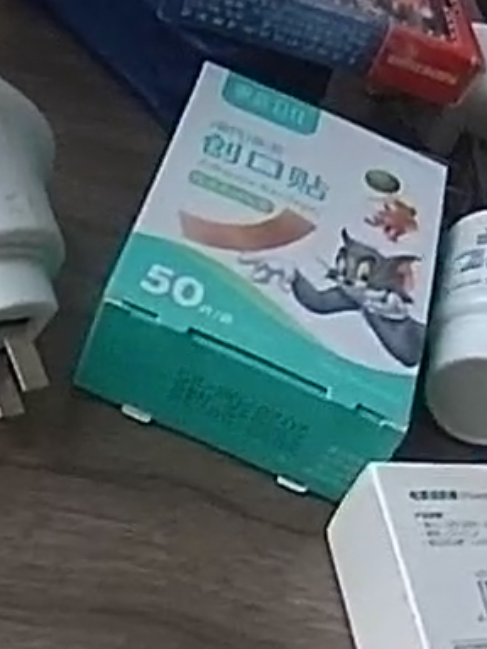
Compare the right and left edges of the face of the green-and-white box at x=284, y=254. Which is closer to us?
The left edge.
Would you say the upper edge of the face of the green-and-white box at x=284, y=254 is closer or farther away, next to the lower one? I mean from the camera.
Farther away.
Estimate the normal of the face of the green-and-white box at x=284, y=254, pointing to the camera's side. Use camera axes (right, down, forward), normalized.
x=0.33, y=-0.66, z=-0.68
